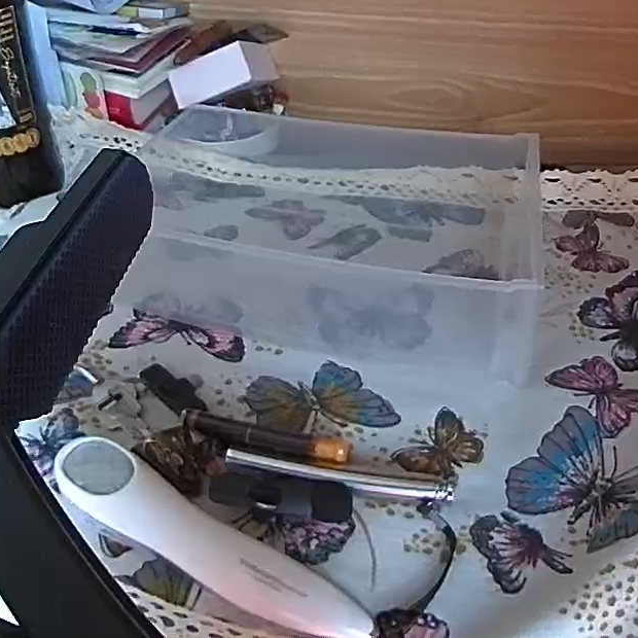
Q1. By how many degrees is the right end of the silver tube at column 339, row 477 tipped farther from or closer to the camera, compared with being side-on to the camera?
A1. 8° closer

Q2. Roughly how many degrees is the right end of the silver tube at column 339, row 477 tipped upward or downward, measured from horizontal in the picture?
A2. 10° down

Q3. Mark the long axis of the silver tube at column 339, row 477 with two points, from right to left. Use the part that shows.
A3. column 454, row 493 and column 225, row 451

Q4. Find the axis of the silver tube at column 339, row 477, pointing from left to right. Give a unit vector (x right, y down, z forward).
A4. [0.97, 0.16, -0.20]

